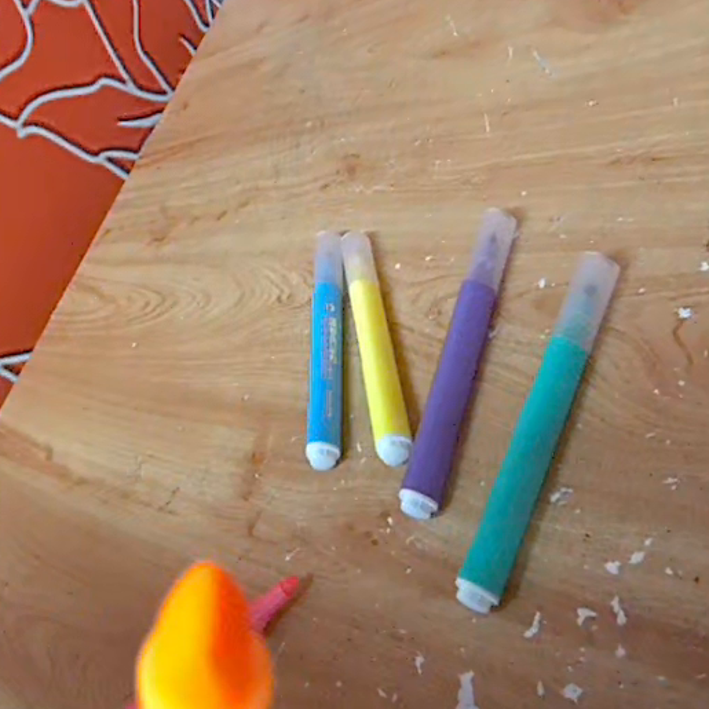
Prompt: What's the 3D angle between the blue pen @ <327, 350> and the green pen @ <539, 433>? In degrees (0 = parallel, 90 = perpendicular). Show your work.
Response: Ends: lower <323, 470>; upper <330, 233>
Axis, upper to lower (right, down, forward): [-0.01, 0.78, -0.63]
Other ends: upper <605, 256>; lower <472, 610>
Other axis, lower to upper: [0.42, -0.85, 0.32]
Result: 30°

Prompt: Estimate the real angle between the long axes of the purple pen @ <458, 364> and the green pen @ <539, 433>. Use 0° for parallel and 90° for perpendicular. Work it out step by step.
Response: Ends: upper <502, 211>; lower <415, 518>
Axis, lower to upper (right, down, forward): [0.31, -0.85, 0.42]
Other ends: upper <605, 256>; lower <472, 610>
Other axis, lower to upper: [0.42, -0.85, 0.32]
Result: 9°

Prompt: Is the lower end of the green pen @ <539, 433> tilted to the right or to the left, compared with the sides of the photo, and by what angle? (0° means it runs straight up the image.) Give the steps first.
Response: Ends: lower <472, 610>; upper <605, 256>
Result: To the left by 21°

